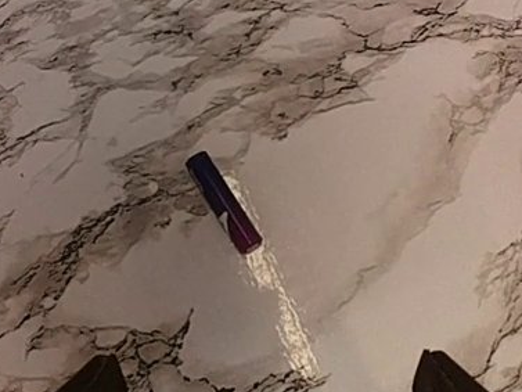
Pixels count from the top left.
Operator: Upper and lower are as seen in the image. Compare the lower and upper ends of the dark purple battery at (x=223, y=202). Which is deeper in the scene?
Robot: The upper end.
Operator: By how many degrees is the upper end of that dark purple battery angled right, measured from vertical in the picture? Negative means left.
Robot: -31
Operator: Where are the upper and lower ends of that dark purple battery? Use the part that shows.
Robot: (x=194, y=154) and (x=252, y=250)
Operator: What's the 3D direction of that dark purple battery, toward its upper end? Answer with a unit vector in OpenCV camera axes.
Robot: [-0.52, -0.84, 0.15]
